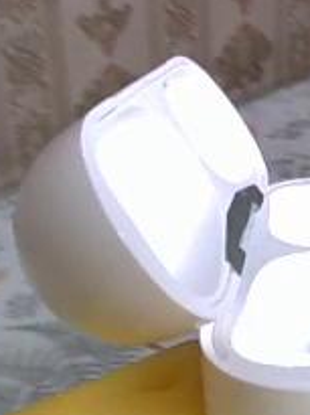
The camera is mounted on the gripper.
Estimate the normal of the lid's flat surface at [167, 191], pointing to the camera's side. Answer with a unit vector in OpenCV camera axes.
x=0.79, y=-0.49, z=-0.35

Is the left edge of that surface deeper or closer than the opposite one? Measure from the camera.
closer

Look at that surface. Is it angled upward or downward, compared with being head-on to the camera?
up

